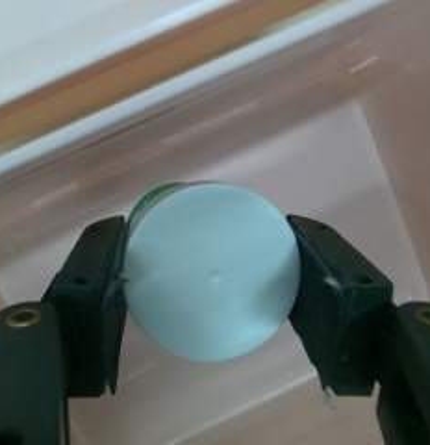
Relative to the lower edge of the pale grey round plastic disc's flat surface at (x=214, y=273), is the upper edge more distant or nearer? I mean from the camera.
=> Nearer.
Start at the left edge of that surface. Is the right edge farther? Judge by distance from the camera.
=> Yes.
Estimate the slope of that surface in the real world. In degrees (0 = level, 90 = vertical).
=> 4 degrees.
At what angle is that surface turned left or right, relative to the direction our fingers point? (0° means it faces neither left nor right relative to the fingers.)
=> Right by 3 degrees.
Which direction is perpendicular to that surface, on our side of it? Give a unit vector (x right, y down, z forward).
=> [0.17, 0.08, -0.98]
